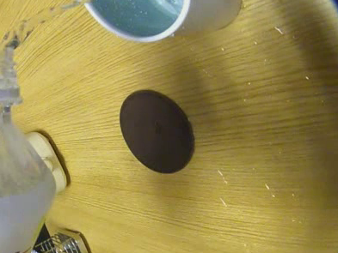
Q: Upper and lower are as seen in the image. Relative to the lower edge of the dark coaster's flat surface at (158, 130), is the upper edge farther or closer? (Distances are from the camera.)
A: Closer.
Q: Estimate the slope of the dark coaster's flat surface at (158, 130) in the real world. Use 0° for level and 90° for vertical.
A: 1 deg.
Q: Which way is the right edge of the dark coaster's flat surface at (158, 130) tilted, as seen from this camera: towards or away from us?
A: Towards.
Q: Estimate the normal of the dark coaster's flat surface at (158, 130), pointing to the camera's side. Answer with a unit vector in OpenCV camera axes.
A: (-0.52, 0.34, -0.78)
